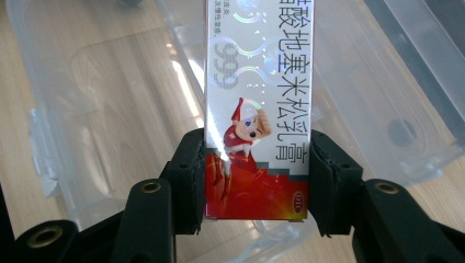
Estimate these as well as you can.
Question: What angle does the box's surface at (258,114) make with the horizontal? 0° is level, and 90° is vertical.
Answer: 20°

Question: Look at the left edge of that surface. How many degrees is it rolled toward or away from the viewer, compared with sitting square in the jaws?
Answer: 1° away from the viewer

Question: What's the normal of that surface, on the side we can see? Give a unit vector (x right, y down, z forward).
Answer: (-0.01, 0.03, -1.00)

